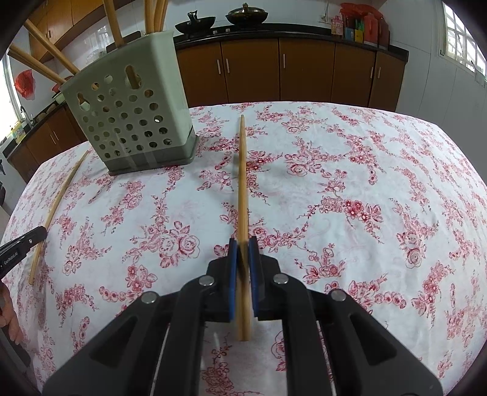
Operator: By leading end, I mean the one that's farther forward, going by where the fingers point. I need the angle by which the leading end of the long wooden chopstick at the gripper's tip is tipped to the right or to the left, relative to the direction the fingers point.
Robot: 0°
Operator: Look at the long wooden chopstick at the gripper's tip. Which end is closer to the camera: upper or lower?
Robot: lower
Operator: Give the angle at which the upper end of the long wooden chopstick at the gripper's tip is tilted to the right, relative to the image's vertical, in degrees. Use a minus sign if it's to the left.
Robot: -1
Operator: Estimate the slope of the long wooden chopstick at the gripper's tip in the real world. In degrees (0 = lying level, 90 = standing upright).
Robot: 0°
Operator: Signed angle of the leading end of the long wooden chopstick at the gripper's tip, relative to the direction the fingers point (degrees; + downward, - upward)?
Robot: -35
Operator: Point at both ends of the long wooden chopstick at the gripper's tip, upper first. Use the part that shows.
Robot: [242, 114] and [244, 341]
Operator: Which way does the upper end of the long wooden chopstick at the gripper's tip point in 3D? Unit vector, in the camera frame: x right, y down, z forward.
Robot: (-0.01, -0.76, 0.65)
